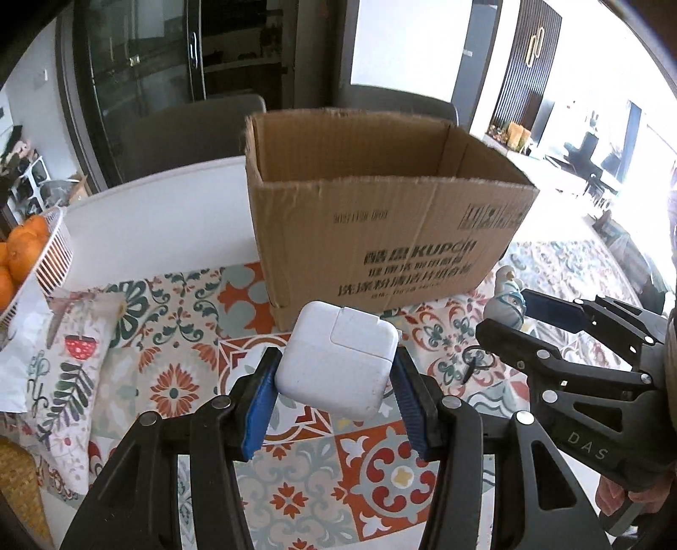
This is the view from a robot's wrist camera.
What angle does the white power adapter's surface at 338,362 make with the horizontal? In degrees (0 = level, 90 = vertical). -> 10°
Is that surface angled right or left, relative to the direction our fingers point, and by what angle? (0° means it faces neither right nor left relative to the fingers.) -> right by 1°
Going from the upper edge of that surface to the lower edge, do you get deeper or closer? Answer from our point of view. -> closer
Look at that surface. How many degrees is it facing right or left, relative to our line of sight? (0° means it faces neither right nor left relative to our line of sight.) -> right by 2°
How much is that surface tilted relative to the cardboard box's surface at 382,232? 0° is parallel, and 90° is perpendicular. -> 81°
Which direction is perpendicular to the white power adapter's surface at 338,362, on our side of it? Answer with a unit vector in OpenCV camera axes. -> [0.03, -0.48, -0.87]
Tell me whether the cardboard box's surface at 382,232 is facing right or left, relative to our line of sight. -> right
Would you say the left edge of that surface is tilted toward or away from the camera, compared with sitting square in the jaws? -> toward the camera
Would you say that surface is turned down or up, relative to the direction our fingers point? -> down
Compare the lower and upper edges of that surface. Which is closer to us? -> the upper edge
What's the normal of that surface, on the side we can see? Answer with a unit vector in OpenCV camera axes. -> [0.26, 0.76, -0.59]
